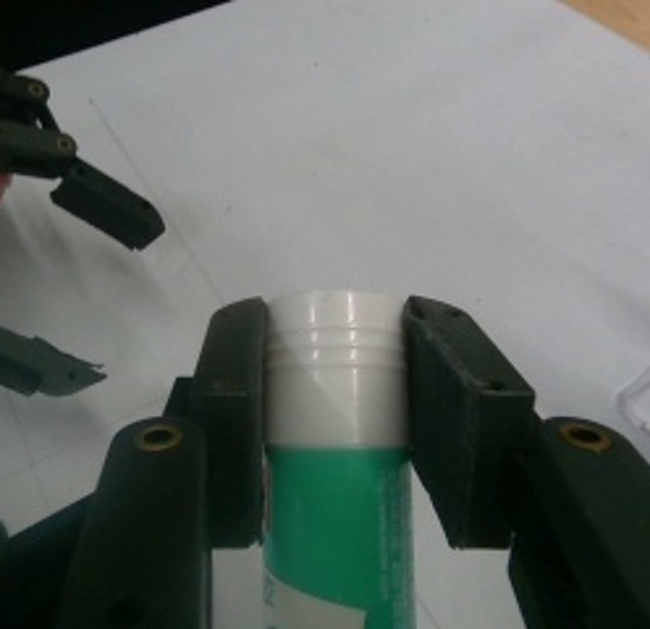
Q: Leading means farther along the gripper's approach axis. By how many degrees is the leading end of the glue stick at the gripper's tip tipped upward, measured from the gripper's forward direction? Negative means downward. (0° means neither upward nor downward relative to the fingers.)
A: 57
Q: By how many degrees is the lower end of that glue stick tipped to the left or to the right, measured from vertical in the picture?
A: 2 degrees to the right
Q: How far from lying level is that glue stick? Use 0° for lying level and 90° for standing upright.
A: 18 degrees
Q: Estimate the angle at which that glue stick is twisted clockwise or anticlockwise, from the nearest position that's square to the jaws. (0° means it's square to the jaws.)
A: 2 degrees anticlockwise
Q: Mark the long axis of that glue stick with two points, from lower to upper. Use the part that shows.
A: <341, 627> and <327, 291>
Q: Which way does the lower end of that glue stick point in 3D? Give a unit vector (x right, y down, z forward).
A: [0.04, 0.96, -0.27]
